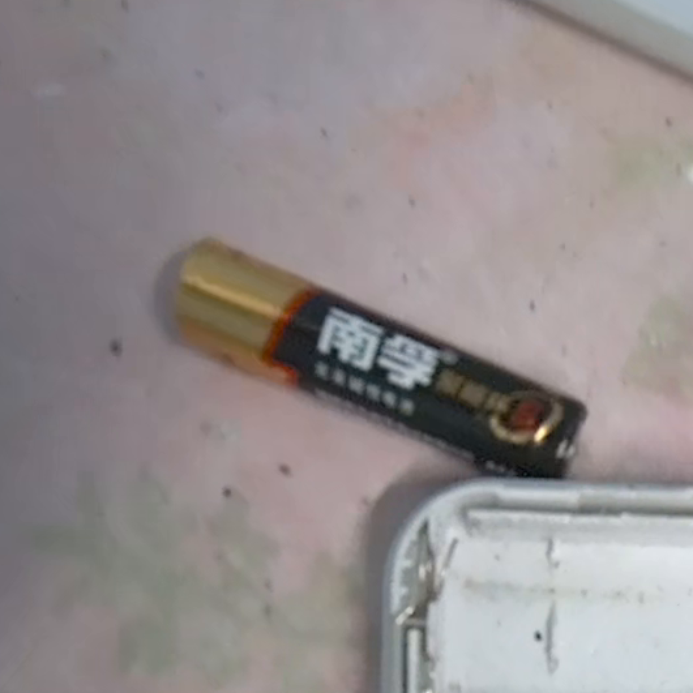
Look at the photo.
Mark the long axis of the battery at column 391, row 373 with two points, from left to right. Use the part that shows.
column 176, row 279 and column 573, row 453
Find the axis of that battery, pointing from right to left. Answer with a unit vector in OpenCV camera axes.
(-0.89, -0.31, 0.32)
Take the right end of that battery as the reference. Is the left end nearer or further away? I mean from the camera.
further away
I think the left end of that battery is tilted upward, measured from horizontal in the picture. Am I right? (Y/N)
Y
